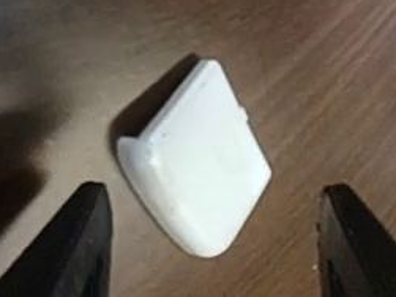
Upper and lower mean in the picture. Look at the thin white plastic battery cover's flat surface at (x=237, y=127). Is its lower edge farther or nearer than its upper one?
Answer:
farther
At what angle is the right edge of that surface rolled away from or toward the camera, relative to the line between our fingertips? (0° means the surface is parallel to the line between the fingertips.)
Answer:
away by 46 deg
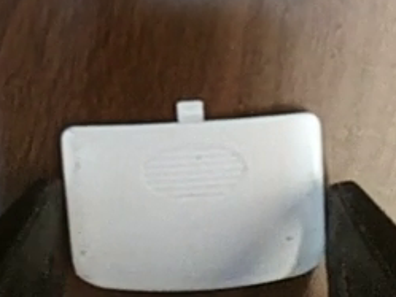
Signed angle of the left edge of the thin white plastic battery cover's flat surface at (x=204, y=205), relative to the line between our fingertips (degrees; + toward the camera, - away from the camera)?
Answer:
2
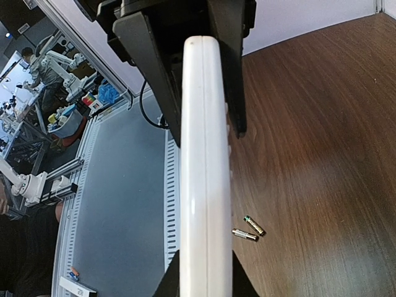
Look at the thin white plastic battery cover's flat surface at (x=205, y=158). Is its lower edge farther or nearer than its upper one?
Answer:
nearer
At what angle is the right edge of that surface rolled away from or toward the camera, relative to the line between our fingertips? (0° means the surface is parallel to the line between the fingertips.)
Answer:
away by 2 deg
